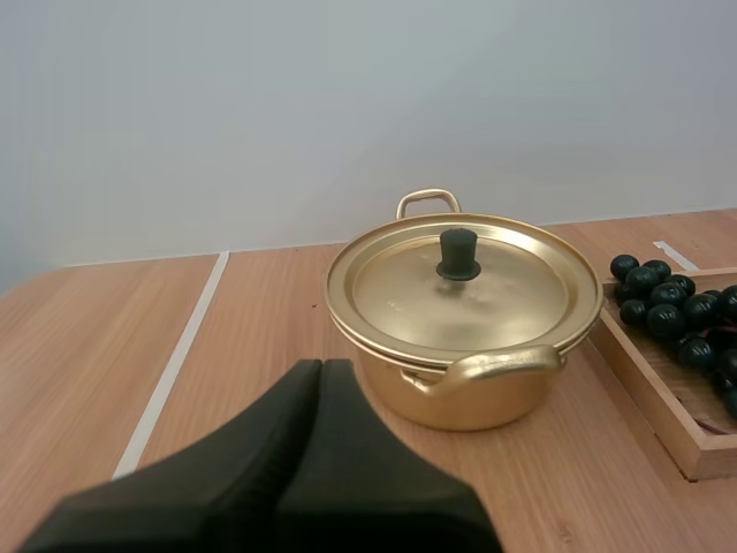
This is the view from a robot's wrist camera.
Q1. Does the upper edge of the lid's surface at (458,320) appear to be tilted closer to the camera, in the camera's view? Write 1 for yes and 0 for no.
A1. 0

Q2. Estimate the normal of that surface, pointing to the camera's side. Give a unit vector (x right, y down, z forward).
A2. [-0.09, -0.83, -0.55]

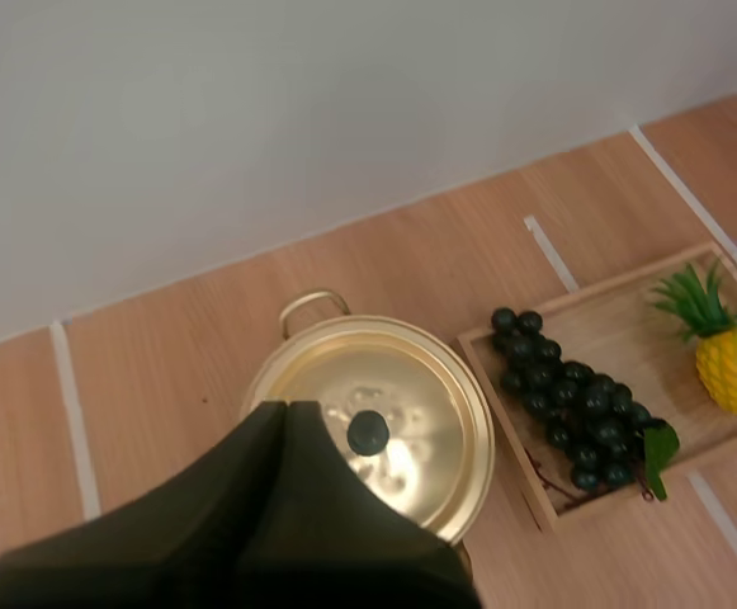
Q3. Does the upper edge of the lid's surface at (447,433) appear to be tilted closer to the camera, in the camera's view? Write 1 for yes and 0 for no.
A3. 0

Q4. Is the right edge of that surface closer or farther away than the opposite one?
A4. farther away

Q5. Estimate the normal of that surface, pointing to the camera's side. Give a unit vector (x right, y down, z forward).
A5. [0.10, -0.38, -0.92]

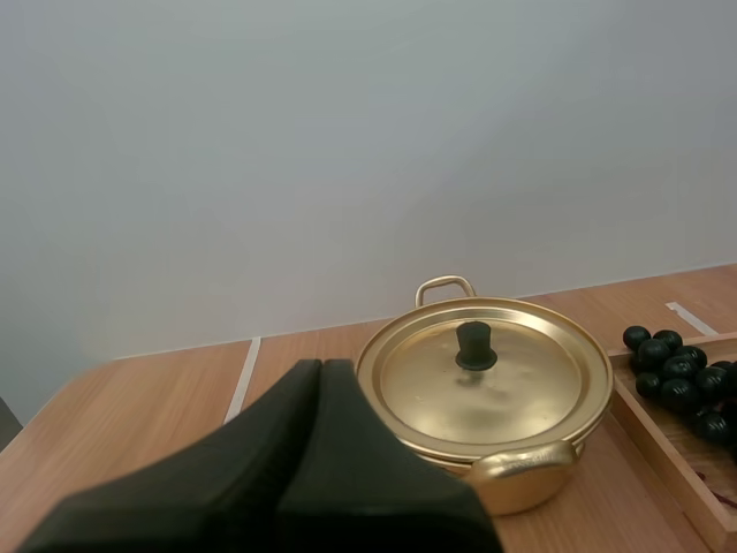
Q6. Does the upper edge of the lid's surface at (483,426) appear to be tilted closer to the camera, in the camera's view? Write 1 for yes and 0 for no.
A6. 0

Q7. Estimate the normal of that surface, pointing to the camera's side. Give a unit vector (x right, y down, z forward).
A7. [-0.16, -0.88, -0.44]

